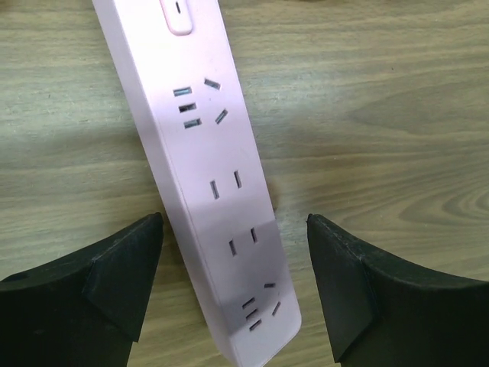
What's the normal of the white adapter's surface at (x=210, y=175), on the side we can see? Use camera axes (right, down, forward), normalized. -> x=0.54, y=0.04, z=-0.84
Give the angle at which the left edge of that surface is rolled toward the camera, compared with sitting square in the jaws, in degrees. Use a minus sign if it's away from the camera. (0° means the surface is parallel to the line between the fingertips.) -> 33
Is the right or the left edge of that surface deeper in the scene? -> right
